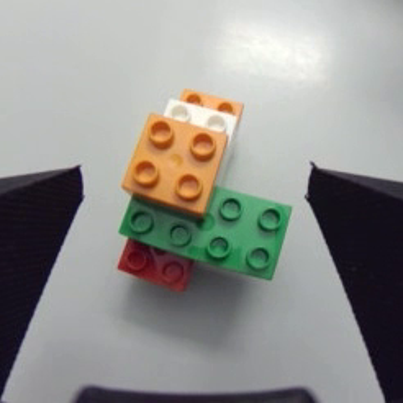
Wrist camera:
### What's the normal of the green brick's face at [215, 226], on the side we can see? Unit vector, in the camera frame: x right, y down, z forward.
(-0.01, -0.19, -0.98)

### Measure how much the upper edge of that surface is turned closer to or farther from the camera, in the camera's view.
farther by 7 degrees

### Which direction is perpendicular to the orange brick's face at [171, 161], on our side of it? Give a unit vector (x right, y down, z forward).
(-0.01, -0.19, -0.98)

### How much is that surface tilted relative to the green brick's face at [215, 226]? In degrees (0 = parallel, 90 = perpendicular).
0 degrees

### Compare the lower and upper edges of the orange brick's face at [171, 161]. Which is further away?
upper

